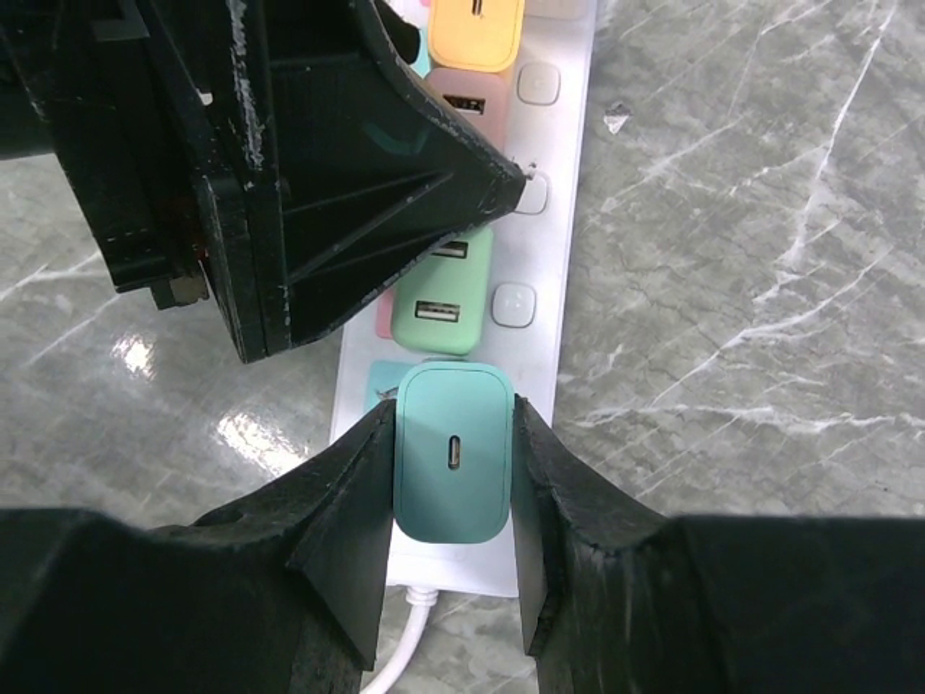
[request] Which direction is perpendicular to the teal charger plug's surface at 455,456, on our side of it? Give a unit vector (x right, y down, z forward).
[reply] x=0.05, y=-0.03, z=-1.00
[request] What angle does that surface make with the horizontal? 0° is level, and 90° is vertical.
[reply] 4°
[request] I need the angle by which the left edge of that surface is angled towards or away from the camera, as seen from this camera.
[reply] towards by 2°
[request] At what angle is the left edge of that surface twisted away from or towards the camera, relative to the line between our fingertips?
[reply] towards by 5°
